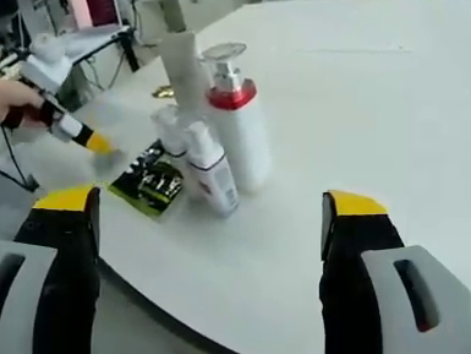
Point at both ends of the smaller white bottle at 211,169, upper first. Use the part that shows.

194,122 and 228,215

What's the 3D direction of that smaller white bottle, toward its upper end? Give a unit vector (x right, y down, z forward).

[-0.23, -0.73, -0.64]

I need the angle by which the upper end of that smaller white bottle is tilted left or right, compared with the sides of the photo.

20 deg left

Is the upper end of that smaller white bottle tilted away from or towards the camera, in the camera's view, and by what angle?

38 deg towards

